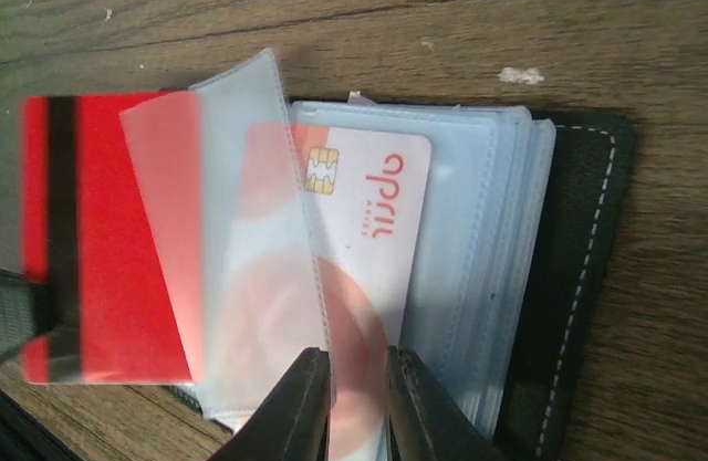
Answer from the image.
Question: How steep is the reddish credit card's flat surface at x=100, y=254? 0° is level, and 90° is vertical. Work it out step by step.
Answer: Normal (right, down, forward): (-0.11, -0.01, -0.99)
Up: (-0.53, -0.04, -0.84)
Result: 26 degrees

